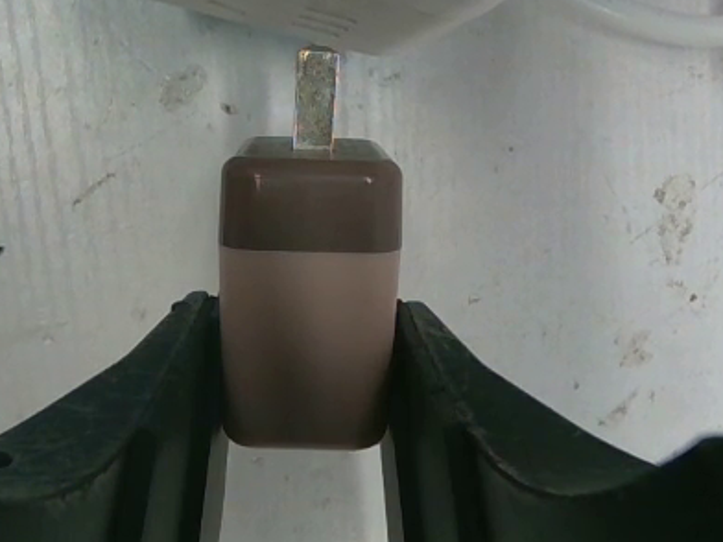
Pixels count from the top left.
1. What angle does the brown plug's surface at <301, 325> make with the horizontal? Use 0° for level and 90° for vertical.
8°.
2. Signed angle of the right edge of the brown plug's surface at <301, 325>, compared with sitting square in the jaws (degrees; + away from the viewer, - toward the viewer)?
2
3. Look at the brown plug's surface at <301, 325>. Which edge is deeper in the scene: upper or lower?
Lower.
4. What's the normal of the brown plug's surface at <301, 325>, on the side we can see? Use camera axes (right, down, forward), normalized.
x=0.08, y=0.28, z=-0.96
